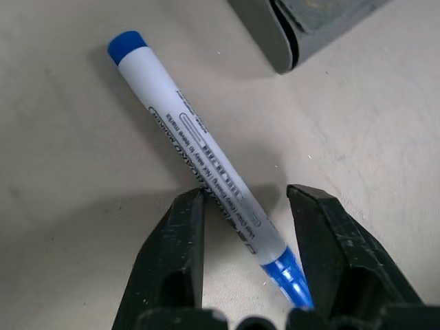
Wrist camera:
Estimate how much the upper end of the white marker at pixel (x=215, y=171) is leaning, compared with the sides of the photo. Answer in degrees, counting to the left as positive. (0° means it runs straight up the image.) 35
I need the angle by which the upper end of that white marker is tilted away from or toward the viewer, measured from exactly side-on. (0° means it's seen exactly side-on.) Toward the viewer by 7 degrees
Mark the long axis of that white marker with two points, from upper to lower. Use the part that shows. (x=119, y=34) and (x=310, y=308)
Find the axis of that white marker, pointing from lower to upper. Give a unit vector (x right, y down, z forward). [-0.57, -0.82, -0.09]
